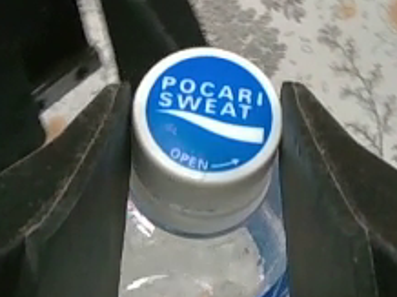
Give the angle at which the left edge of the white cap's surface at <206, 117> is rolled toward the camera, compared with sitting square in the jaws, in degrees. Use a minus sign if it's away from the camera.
6
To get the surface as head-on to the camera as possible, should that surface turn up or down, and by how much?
Turn it 32° down
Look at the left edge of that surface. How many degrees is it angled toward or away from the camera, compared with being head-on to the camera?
6° toward the camera
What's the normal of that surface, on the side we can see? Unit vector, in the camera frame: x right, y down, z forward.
x=0.08, y=-0.49, z=-0.87
